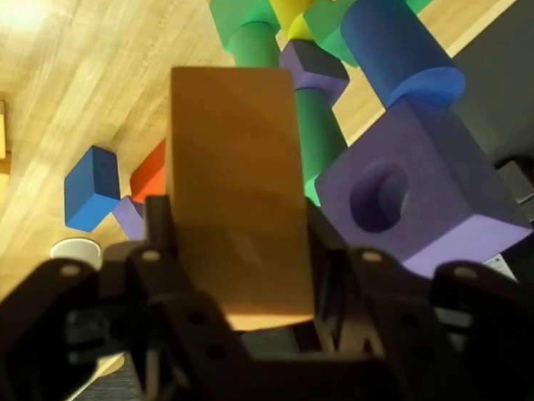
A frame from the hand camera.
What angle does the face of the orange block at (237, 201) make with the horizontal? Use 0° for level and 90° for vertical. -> 72 degrees
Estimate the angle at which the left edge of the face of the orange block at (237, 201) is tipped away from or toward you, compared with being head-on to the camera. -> toward by 12 degrees
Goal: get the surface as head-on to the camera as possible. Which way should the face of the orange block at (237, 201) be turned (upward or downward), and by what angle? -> turn it down by 19 degrees
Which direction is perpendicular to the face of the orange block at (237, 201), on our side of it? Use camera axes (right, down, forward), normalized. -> [0.24, -0.32, -0.91]
